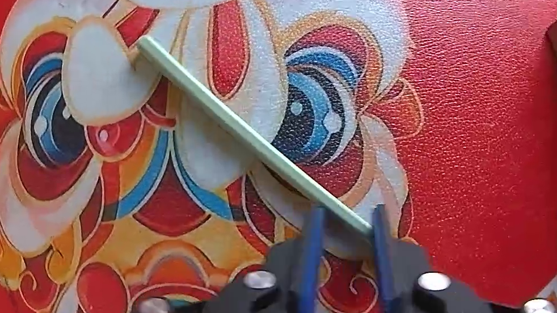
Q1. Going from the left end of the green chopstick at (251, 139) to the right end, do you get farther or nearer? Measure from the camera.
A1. nearer

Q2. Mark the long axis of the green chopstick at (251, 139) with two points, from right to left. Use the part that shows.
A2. (370, 235) and (139, 38)

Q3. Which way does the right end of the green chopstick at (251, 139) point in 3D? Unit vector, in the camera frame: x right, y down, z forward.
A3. x=0.77, y=0.63, z=-0.08

